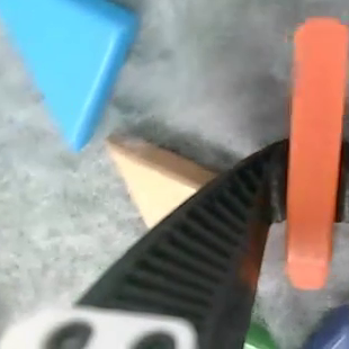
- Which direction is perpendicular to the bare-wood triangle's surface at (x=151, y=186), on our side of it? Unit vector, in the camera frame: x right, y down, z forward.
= [-0.40, 0.55, -0.73]
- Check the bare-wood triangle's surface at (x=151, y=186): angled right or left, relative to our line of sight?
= Left.
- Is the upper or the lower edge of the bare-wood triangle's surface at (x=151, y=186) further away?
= The lower edge.
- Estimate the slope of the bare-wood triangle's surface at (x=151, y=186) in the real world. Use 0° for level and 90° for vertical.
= 7°.
